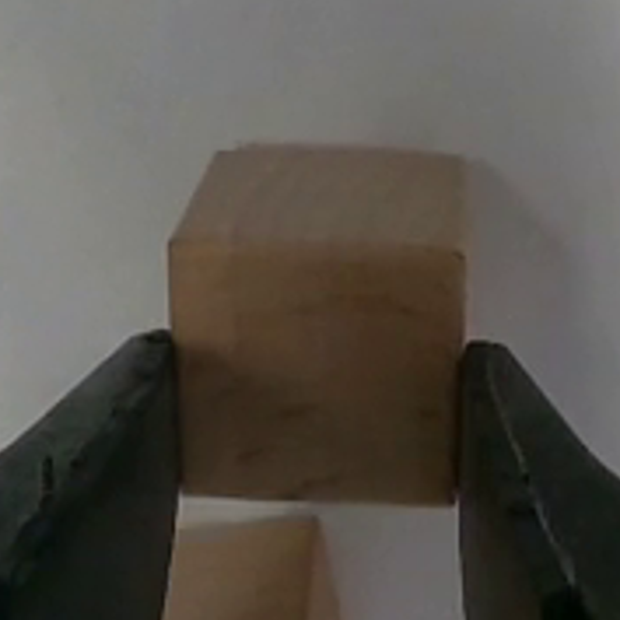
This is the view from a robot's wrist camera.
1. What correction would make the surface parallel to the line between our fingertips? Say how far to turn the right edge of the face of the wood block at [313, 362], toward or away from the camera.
Turn it 2 degrees away from the camera
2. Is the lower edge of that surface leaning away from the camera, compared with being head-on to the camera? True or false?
True
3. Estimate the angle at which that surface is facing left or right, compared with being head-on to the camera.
5 degrees left
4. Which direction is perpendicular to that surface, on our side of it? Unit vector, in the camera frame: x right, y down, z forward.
[-0.08, 0.41, -0.91]
